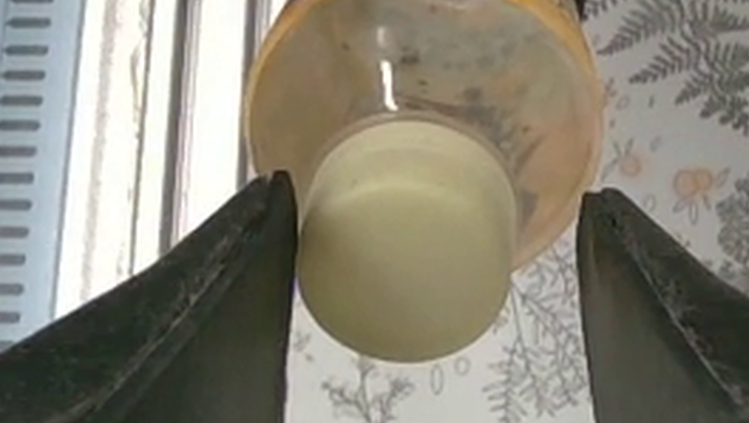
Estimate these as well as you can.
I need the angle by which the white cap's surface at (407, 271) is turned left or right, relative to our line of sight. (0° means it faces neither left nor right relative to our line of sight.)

Left by 1 degree

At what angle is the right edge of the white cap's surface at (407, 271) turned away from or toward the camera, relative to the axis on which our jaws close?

Away by 1 degree

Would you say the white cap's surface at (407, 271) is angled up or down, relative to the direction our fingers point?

Up

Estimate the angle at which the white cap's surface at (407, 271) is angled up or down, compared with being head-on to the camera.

Down by 31 degrees

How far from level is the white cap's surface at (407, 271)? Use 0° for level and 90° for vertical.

37 degrees

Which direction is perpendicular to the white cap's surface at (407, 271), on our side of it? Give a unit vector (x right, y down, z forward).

[-0.05, 0.46, -0.88]

